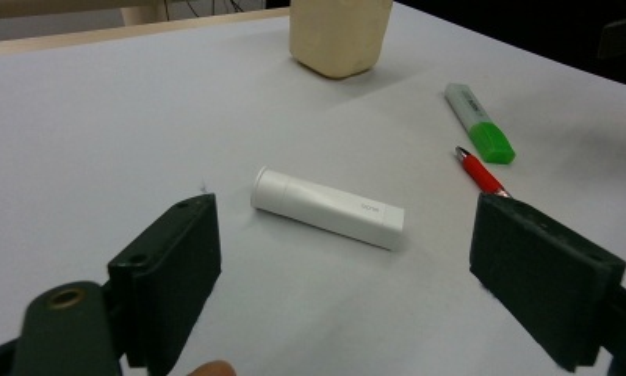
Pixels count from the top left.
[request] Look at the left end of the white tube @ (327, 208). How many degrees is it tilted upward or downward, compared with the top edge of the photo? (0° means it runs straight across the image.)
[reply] Upward by 17°
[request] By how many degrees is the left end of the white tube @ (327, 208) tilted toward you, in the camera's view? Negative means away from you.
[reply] -3
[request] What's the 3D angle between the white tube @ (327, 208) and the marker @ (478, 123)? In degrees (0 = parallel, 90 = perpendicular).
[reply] 73°
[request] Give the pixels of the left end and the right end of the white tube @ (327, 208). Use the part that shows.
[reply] (254, 185) and (401, 231)
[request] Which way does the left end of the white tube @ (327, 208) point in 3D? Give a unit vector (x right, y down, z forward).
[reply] (-0.95, -0.29, 0.10)
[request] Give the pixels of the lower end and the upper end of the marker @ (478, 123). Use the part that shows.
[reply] (505, 164) and (450, 83)
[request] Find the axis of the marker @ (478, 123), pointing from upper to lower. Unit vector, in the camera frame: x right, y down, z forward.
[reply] (0.02, 0.69, -0.72)
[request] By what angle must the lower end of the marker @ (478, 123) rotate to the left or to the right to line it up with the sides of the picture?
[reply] Turn it to the left by 34°
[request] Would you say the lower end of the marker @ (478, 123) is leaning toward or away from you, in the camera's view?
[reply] Toward me
